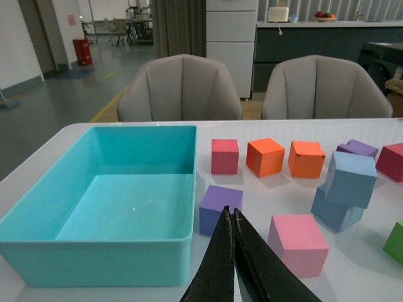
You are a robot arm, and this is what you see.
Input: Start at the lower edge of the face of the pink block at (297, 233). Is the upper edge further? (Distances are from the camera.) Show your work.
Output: Normal (right, down, forward): [-0.01, -0.87, -0.49]
Result: Yes.
